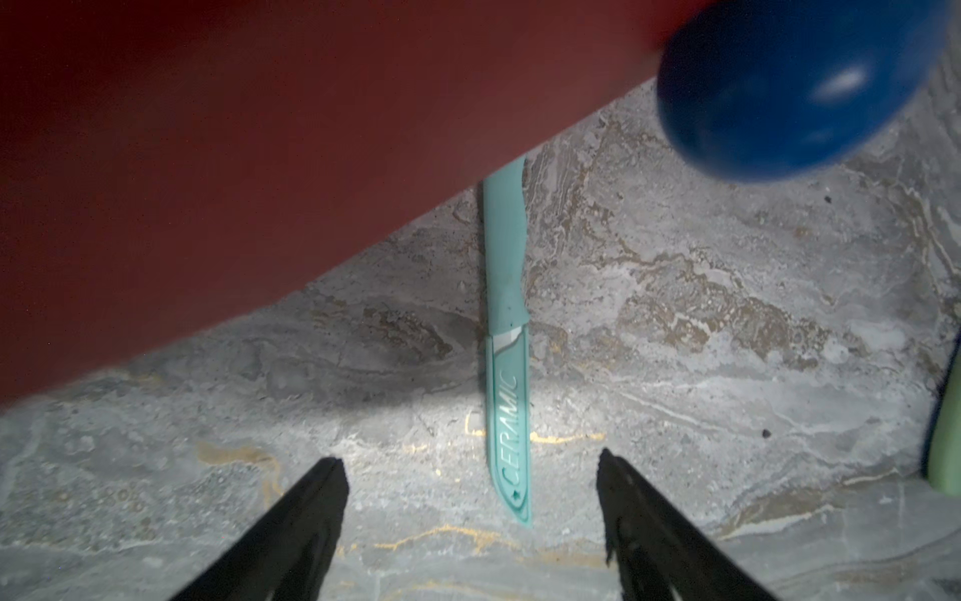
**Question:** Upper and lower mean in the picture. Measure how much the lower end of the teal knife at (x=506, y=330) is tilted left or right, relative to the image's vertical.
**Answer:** right by 1°

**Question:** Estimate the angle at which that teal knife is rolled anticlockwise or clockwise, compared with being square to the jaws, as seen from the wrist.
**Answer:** anticlockwise by 1°

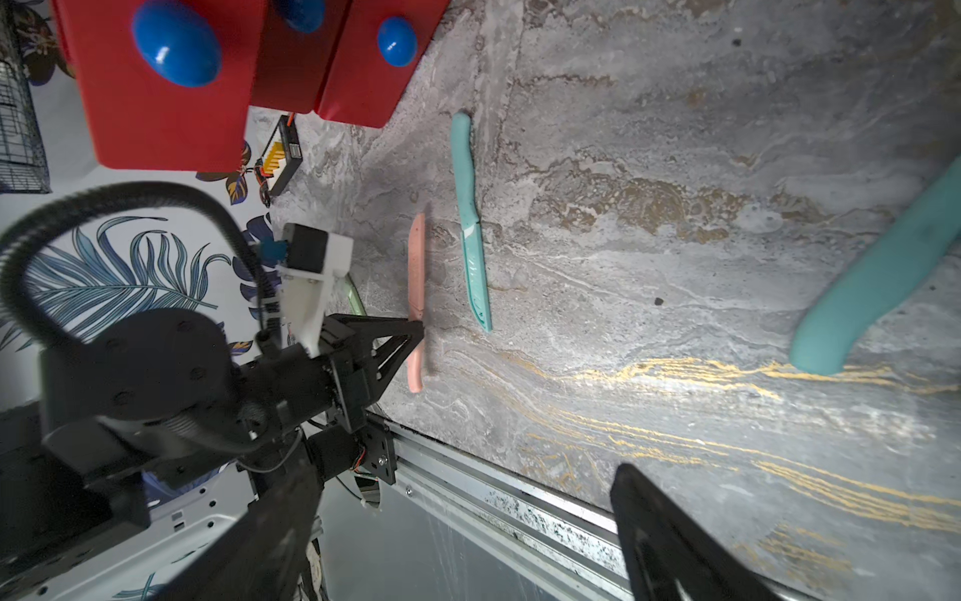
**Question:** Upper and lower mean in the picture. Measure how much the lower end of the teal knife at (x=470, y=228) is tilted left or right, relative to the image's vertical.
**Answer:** right by 6°

